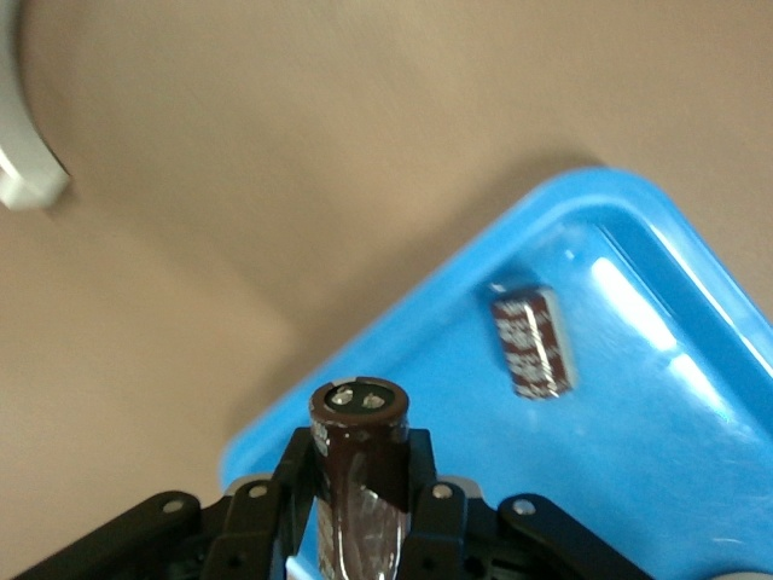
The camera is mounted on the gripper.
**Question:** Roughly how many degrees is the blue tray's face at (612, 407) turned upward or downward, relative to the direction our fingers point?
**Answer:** 10 degrees down

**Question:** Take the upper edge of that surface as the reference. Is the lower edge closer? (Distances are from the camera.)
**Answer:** no

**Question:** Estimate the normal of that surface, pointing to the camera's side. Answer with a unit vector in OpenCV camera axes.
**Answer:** (-0.18, 0.24, -0.95)

